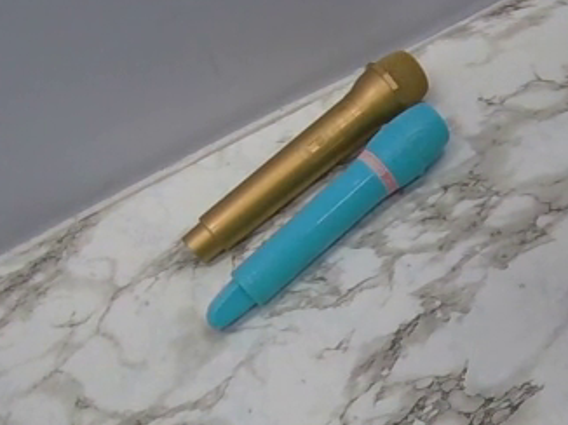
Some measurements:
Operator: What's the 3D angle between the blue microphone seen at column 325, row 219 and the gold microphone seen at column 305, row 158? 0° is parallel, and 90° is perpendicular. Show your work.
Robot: Ends: right column 440, row 115; left column 210, row 325
Axis, left to right (right, down, forward): [0.73, -0.67, 0.07]
Other ends: right column 418, row 64; left column 194, row 252
Other axis, left to right: [0.75, -0.66, 0.03]
Result: 3 degrees
